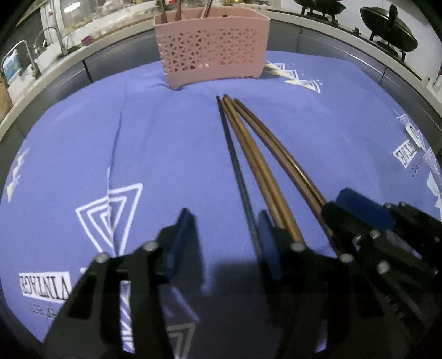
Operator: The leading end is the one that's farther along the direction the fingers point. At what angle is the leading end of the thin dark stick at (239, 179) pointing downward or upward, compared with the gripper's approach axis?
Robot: upward by 44°
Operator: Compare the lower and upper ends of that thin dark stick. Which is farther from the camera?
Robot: the upper end
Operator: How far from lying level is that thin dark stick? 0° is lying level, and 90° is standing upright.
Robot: 0°
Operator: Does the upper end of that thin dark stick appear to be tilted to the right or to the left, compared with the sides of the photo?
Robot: to the left
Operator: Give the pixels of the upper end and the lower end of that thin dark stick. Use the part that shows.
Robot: (216, 96) and (260, 262)
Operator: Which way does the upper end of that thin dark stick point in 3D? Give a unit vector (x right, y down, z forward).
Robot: x=-0.17, y=-0.86, z=0.49
